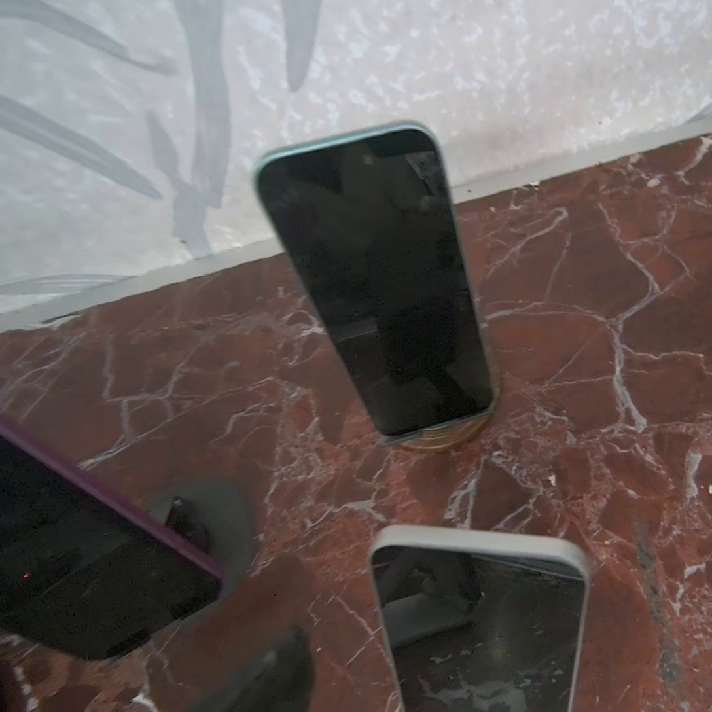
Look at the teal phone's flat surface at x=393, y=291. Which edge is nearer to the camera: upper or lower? upper
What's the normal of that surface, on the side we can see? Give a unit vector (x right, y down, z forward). (-0.02, 0.60, -0.80)
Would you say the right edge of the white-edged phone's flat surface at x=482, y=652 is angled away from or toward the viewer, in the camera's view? toward
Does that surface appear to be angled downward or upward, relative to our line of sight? down
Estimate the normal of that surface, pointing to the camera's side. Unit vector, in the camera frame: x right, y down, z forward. (-0.38, 0.46, -0.80)
